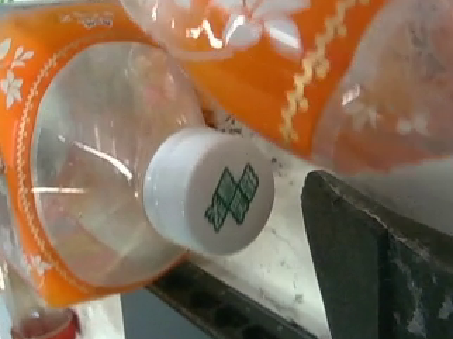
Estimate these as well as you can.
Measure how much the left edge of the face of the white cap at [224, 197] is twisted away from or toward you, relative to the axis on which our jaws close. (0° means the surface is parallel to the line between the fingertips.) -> Toward me by 34 degrees
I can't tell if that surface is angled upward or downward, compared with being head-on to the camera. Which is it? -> Downward
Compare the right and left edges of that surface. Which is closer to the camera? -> The left edge
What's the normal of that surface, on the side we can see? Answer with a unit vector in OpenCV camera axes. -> [0.65, 0.10, -0.75]
